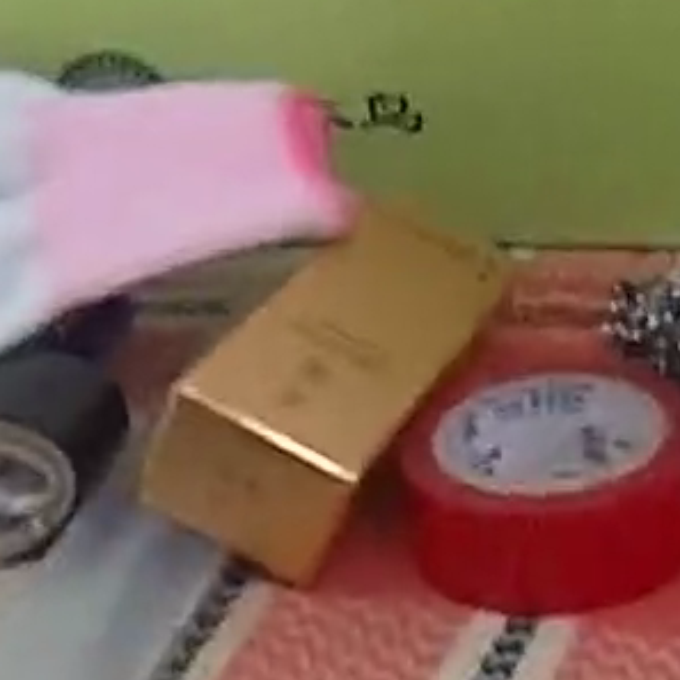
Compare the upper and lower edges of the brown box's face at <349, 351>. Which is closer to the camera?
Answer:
lower
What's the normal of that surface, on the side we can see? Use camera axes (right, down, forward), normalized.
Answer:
[0.27, -0.77, -0.58]
